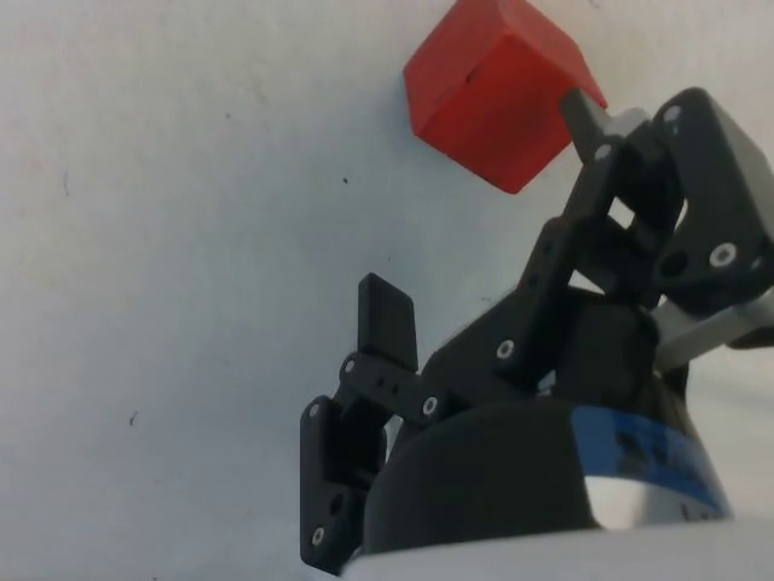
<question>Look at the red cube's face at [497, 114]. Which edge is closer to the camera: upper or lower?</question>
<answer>upper</answer>
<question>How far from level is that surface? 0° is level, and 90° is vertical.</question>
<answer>2 degrees</answer>
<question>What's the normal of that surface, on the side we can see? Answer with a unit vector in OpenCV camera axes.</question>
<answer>[0.02, 0.71, -0.71]</answer>
